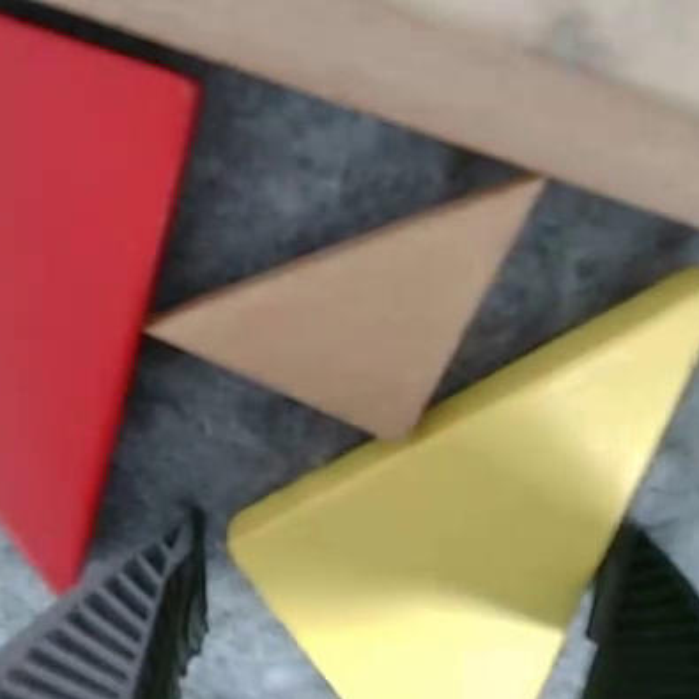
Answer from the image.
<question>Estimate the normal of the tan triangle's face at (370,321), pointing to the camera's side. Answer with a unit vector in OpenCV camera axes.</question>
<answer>x=0.05, y=0.35, z=-0.94</answer>
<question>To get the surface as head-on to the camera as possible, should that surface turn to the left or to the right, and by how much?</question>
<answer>Turn it 5° left</answer>
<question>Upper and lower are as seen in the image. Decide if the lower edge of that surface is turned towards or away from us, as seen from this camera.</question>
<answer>Away</answer>
